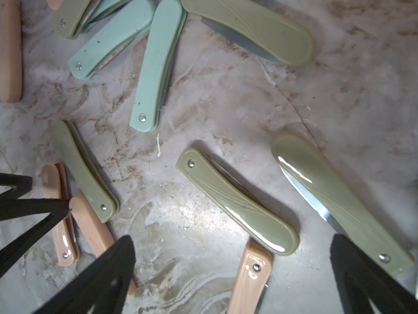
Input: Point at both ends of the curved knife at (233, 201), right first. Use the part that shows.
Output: (294, 253) and (180, 155)
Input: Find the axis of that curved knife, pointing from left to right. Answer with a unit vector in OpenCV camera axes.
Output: x=0.76, y=0.59, z=-0.25
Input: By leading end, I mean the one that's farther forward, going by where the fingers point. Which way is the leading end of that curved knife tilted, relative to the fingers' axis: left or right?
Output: left
